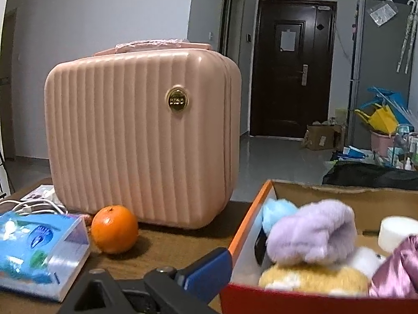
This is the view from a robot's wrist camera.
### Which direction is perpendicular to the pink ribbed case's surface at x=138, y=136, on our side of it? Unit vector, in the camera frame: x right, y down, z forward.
[-0.32, 0.24, -0.92]

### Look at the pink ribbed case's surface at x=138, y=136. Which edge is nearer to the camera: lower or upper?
the upper edge

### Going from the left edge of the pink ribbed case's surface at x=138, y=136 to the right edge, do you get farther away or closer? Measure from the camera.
closer

